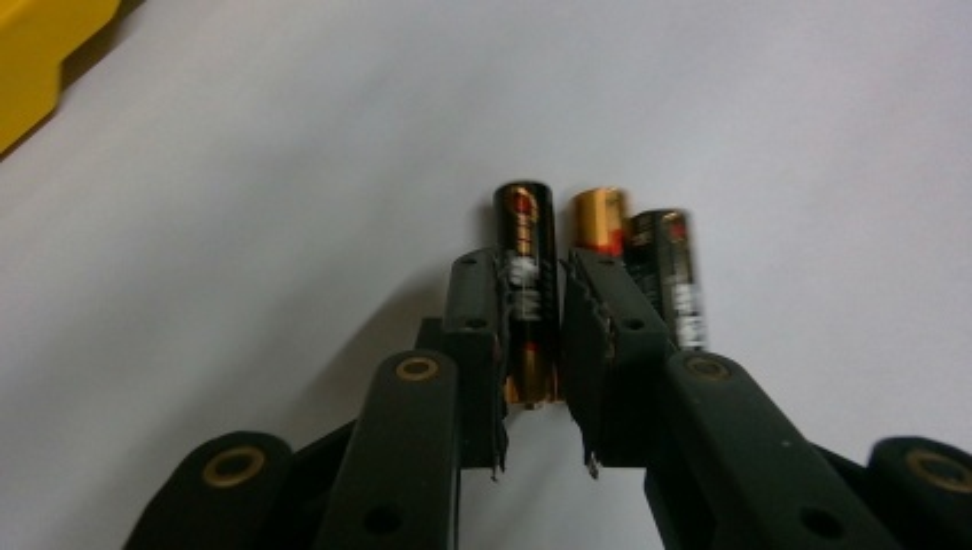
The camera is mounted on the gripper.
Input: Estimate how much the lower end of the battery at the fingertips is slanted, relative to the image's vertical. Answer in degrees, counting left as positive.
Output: -2
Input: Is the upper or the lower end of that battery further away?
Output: The upper end
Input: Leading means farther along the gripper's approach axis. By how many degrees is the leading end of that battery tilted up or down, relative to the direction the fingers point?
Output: Up by 61°
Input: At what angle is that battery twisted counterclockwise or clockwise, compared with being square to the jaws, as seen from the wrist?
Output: Counterclockwise by 2°
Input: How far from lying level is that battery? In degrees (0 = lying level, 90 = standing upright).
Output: 2°
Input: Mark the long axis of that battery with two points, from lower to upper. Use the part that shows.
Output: x=535, y=406 and x=525, y=181
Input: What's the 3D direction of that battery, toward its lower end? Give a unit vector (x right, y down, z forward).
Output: [0.02, 0.98, -0.19]
